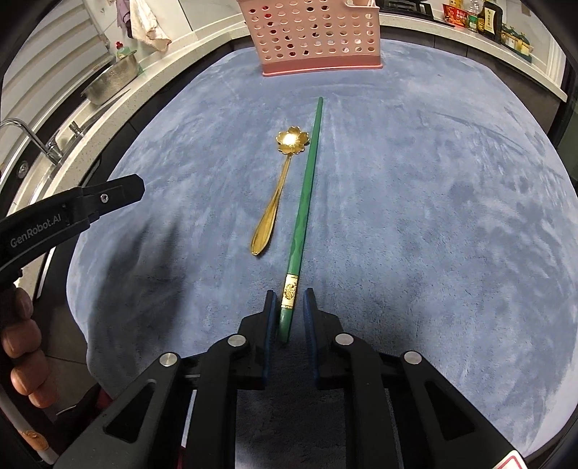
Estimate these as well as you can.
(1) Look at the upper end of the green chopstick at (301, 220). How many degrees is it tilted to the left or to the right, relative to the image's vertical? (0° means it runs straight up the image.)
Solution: 9 degrees to the right
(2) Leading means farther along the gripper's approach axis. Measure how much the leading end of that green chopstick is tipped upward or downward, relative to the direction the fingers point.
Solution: 51 degrees upward
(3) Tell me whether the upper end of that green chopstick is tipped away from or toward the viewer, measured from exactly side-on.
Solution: away from the viewer
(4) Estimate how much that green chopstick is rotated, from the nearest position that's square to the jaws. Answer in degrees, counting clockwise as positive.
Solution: 12
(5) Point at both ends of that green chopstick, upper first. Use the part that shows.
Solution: (320, 97) and (281, 343)
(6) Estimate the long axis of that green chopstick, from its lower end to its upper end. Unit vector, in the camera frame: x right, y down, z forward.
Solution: x=0.16, y=-0.88, z=0.44
